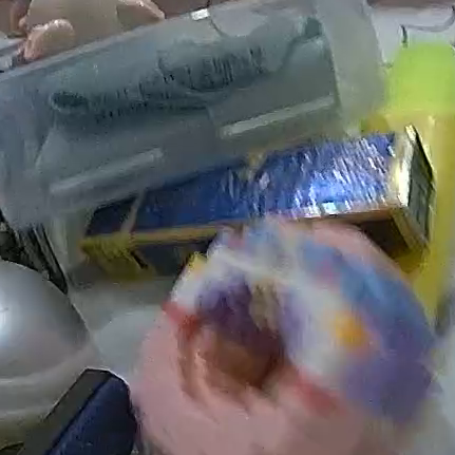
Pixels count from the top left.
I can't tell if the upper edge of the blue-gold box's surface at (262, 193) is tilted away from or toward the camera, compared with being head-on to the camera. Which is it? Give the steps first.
Normal (right, down, forward): (-0.45, -0.58, -0.67)
Result: Away
